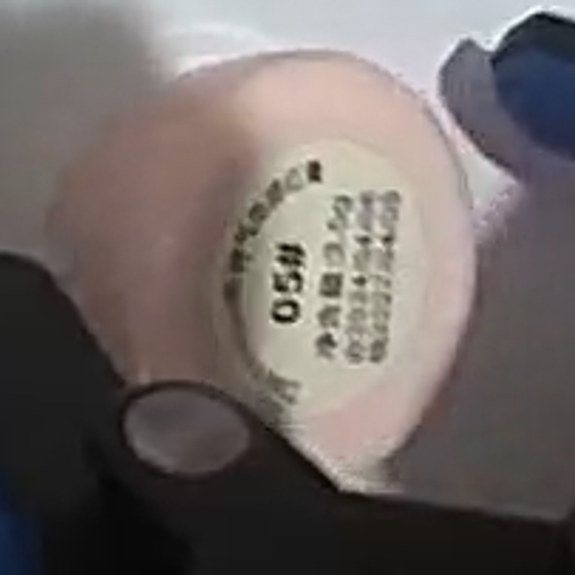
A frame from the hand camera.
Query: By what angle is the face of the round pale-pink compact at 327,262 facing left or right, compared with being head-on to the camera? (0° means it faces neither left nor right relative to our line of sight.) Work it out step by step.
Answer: Normal (right, down, forward): [0.58, 0.05, -0.81]
Result: 37° right
